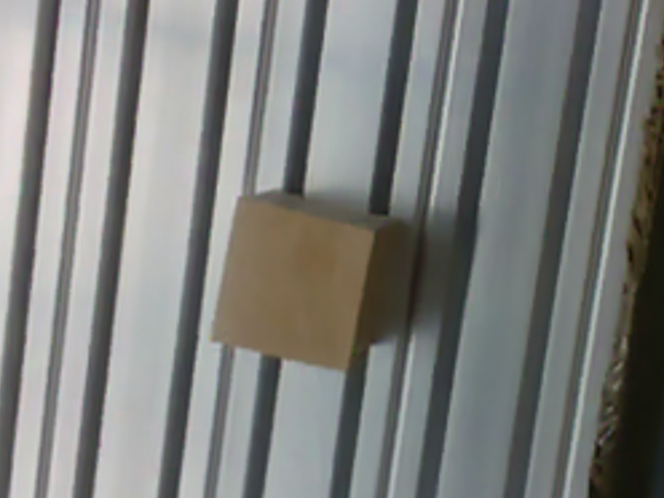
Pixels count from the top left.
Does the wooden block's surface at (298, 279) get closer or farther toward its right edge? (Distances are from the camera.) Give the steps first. Normal (right, down, forward): (-0.23, 0.08, -0.97)
Result: closer
